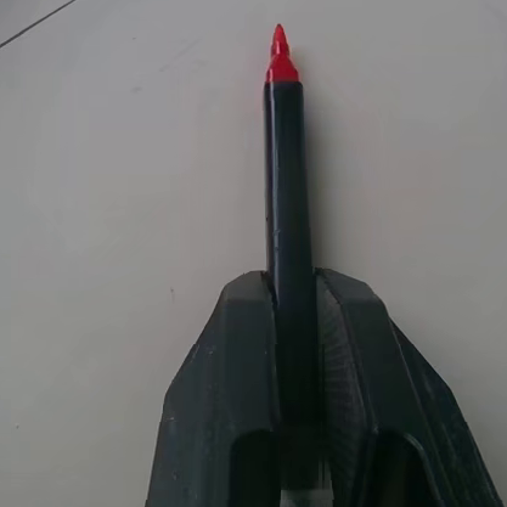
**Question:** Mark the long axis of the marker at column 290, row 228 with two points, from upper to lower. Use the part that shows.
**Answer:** column 277, row 24 and column 302, row 426

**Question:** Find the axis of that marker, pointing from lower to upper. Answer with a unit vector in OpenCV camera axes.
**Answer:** x=-0.03, y=-0.92, z=0.38

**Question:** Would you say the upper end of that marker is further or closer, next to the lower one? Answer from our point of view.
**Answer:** Further

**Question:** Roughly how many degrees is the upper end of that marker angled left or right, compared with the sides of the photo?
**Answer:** Left by 4°

